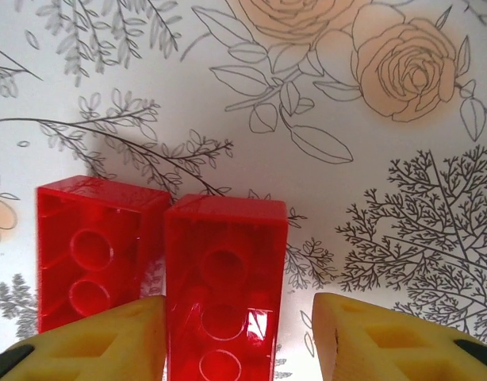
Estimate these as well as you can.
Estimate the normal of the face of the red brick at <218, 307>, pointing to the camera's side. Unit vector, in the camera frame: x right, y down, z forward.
x=-0.06, y=0.20, z=-0.98
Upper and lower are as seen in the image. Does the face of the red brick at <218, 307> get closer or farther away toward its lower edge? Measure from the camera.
Farther away.
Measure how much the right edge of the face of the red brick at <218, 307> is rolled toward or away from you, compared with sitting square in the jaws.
Toward by 5 degrees.
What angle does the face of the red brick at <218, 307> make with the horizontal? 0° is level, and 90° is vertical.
3 degrees.
